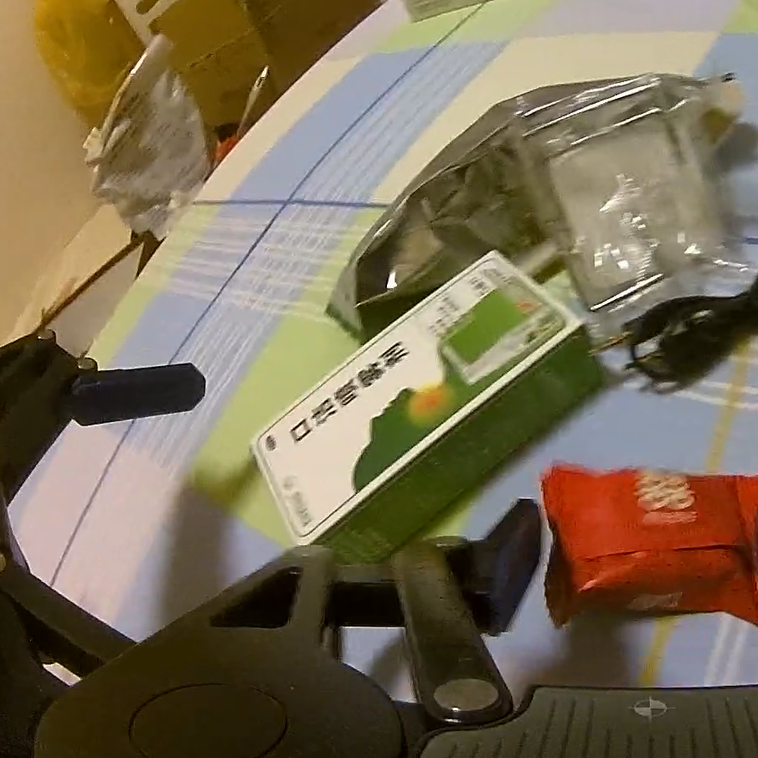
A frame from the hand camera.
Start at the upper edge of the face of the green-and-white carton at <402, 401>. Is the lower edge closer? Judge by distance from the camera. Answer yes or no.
Yes
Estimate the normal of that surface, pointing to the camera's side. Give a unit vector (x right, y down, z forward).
x=-0.46, y=-0.57, z=-0.68
